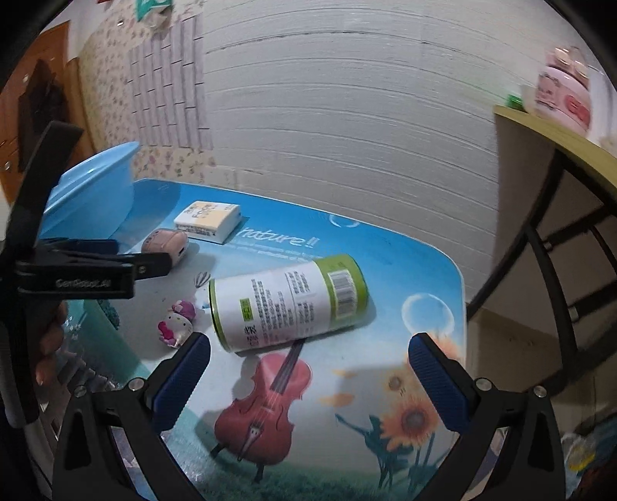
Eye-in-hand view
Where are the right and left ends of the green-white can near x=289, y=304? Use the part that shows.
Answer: x=366, y=283 and x=213, y=323
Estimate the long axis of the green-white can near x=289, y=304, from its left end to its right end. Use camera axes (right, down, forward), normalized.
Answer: x=0.93, y=-0.20, z=0.30
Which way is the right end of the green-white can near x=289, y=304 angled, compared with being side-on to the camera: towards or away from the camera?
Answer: Away
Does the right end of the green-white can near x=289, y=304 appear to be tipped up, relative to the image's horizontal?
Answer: Yep
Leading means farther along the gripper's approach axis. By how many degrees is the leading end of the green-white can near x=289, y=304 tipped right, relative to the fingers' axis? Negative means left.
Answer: 71
